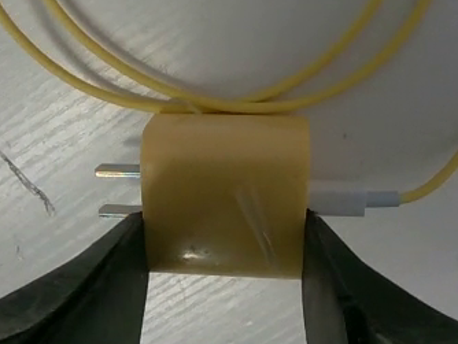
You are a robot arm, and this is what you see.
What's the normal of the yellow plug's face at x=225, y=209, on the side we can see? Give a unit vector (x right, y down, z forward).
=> x=-0.09, y=0.32, z=-0.94
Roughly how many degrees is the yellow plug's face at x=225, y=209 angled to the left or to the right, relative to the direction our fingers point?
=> Left by 4°.
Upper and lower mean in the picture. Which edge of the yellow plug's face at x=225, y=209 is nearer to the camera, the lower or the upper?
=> Upper.
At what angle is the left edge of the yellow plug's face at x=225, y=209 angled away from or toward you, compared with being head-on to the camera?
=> Away by 6°.
